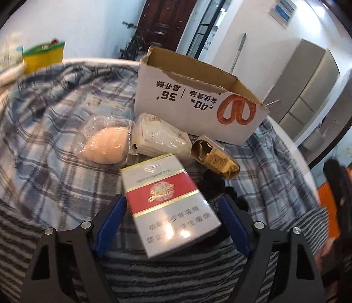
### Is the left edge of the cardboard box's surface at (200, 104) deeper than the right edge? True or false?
false

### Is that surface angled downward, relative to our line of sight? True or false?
true

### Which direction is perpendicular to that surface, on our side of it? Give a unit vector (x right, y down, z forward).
[0.09, 0.75, -0.66]

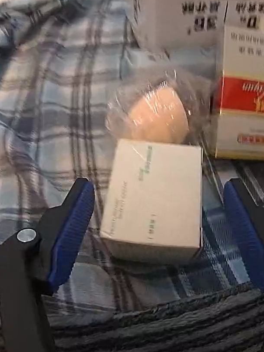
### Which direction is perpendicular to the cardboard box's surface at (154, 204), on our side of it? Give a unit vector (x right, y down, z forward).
[-0.05, -0.43, -0.90]

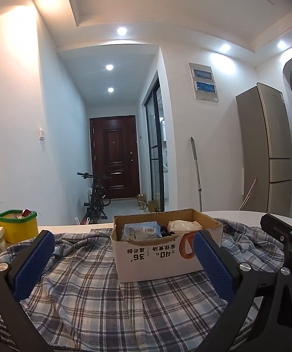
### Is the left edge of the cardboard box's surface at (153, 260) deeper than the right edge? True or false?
false

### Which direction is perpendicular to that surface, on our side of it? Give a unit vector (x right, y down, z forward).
[0.17, 0.03, -0.98]

